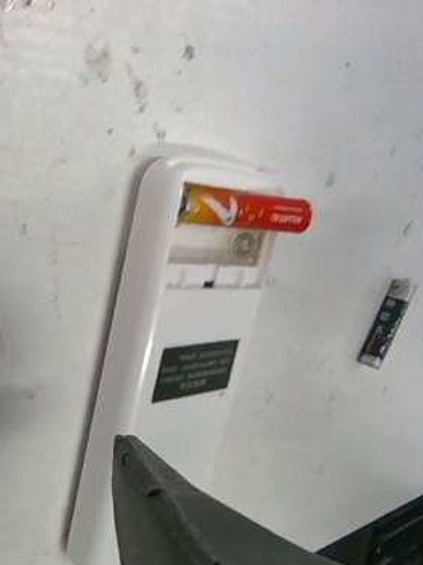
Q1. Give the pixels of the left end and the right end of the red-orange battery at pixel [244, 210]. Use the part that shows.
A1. [180, 202] and [311, 218]

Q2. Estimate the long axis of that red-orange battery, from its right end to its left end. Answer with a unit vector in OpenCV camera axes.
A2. [-0.83, -0.07, -0.56]

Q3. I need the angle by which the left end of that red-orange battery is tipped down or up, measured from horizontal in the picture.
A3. 7 degrees up.

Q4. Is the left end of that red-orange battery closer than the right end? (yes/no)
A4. Yes.

